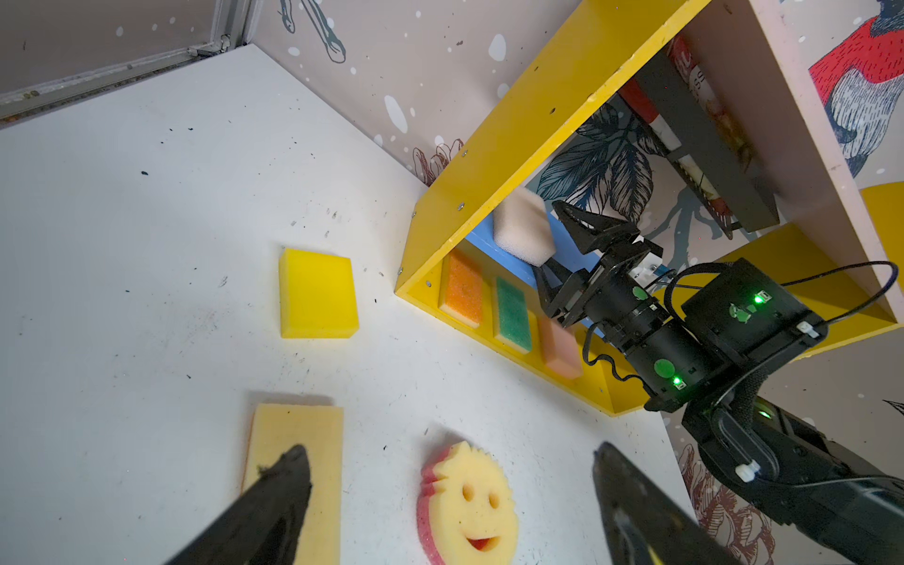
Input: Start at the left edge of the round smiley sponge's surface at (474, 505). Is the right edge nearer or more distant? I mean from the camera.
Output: more distant
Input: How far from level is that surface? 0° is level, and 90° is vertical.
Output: 0 deg
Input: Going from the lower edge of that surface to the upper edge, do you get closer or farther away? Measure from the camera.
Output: farther away
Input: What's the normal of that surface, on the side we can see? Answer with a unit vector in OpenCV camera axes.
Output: x=0.62, y=-0.50, z=-0.60
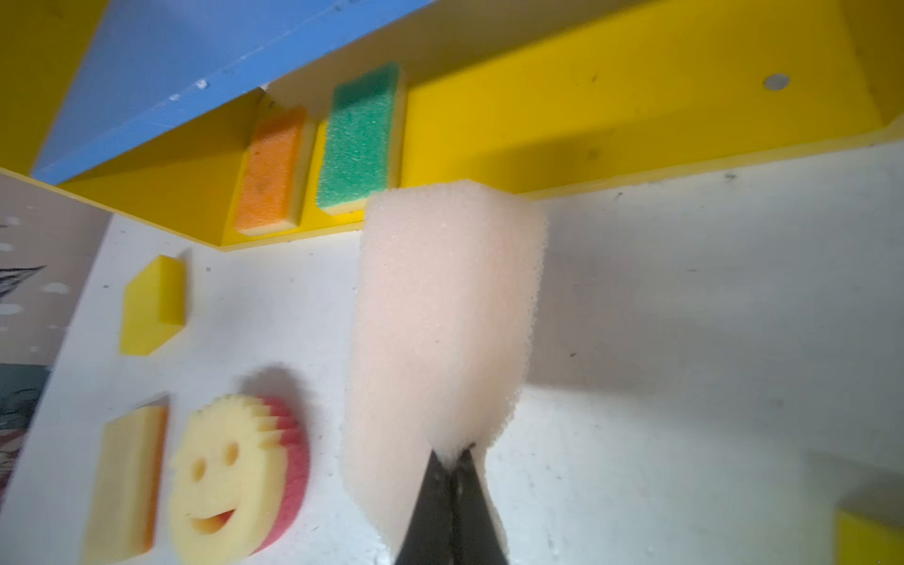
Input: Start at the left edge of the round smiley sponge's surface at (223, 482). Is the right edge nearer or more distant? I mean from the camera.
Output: nearer
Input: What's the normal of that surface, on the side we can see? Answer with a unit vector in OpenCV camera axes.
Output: x=-0.40, y=-0.27, z=-0.87
